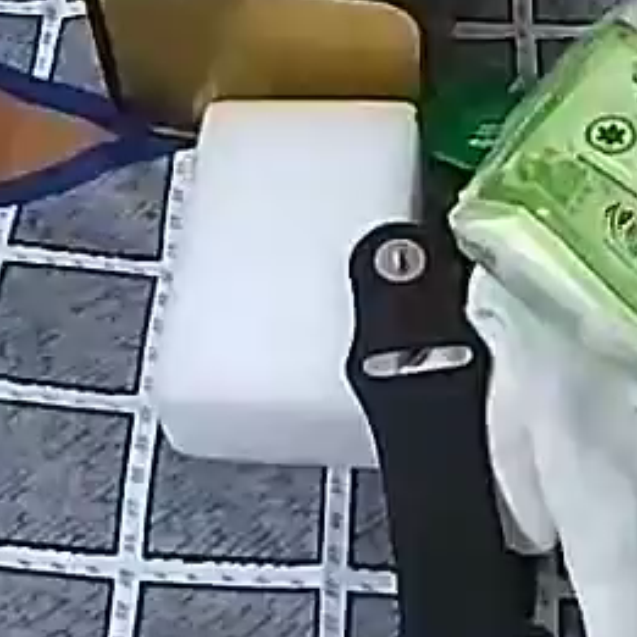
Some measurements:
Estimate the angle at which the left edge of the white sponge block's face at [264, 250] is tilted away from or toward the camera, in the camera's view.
13° away from the camera.

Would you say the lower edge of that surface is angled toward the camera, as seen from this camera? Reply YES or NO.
YES

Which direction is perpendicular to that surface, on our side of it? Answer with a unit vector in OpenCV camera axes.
[-0.17, -0.48, -0.86]

